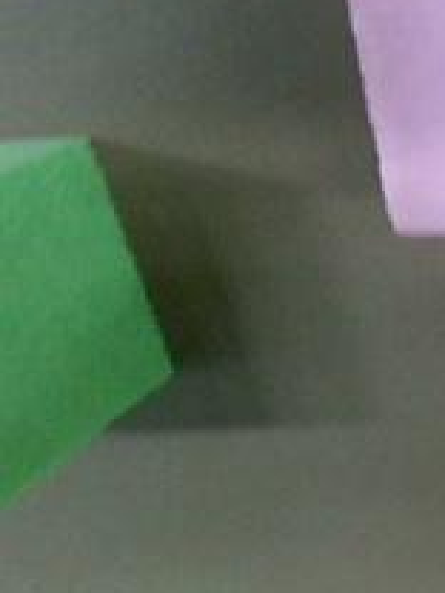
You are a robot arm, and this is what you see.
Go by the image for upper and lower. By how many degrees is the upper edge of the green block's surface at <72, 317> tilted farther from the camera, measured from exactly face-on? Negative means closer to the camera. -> 4
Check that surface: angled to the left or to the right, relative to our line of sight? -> right
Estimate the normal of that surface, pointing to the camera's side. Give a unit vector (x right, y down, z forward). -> (0.84, -0.05, -0.54)
